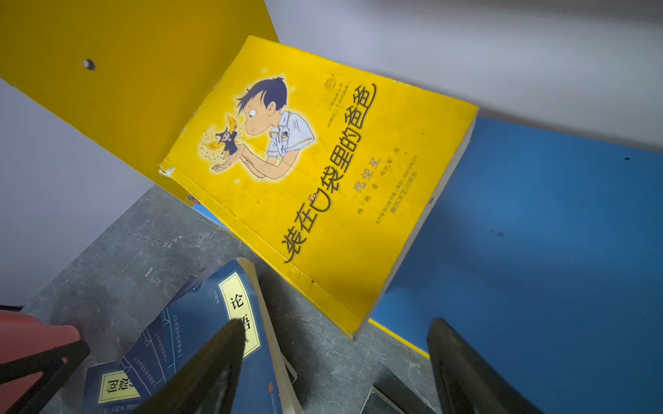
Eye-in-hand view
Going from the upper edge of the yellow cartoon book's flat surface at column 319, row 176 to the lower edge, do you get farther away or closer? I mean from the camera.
closer

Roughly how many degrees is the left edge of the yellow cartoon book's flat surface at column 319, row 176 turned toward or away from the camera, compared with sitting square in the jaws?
away by 17 degrees

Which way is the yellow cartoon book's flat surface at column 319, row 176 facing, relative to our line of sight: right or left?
left

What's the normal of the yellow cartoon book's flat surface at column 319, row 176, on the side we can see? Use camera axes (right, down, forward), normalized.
(-0.30, -0.30, -0.90)

